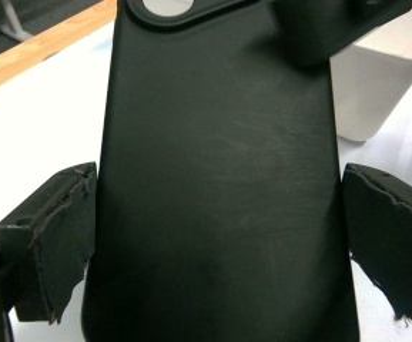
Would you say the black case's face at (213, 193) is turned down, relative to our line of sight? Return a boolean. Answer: False
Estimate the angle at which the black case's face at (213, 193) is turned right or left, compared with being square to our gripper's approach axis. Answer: Left by 4°.
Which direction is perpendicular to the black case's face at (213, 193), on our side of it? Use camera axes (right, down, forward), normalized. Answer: (-0.02, -0.25, -0.97)
